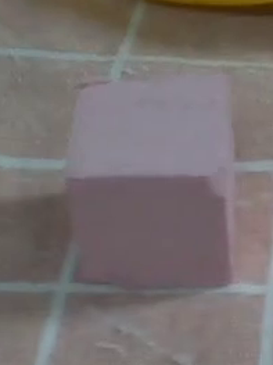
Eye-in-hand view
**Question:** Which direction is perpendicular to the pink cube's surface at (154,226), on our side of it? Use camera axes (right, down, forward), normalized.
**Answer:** (-0.10, 0.68, -0.73)

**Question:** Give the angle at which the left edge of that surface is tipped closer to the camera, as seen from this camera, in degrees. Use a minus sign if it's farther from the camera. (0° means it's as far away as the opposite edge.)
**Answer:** -7

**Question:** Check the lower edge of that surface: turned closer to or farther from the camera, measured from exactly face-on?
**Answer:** Farther from the camera.

